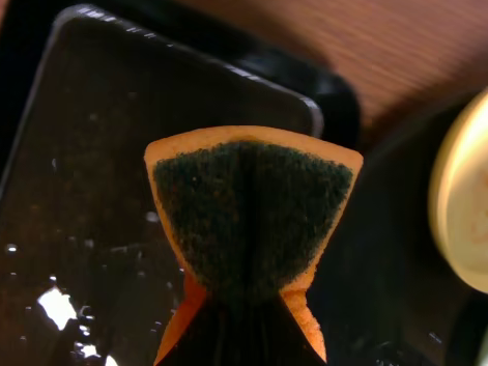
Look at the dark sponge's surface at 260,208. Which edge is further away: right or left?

Right.

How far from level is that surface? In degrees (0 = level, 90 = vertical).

12 deg.

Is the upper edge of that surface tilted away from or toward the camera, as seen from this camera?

Toward.

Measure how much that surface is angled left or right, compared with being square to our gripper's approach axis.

6 deg right.

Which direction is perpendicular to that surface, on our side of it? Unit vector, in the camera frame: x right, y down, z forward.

x=0.11, y=0.12, z=-0.99

